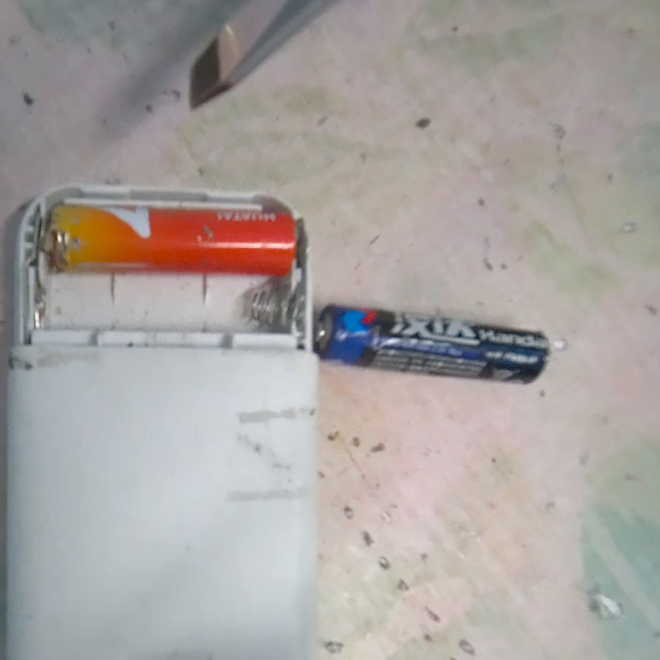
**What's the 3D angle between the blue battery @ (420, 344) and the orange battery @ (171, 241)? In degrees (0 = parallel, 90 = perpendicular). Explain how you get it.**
Ends: left (314, 329); right (546, 361)
Axis, right to left (right, down, forward): x=-0.92, y=-0.15, z=-0.36
Other ends: right (297, 243); left (46, 238)
Other axis, left to right: x=0.95, y=0.05, z=0.32
Result: 6°

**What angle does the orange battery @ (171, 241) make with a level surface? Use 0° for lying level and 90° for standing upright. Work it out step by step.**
Ends: right (297, 243); left (46, 238)
Axis, left to right (right, down, forward): x=0.95, y=0.05, z=0.32
Up: x=0.35, y=-0.24, z=-0.90
Result: 2°

